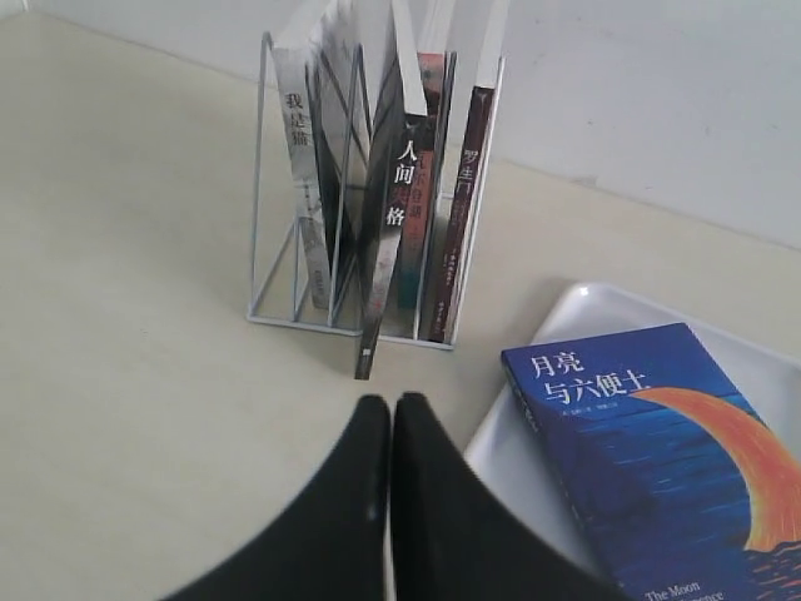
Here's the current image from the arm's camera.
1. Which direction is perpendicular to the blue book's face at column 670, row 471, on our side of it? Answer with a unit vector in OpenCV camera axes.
(0.02, -0.71, -0.70)
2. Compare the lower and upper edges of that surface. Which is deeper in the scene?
Upper
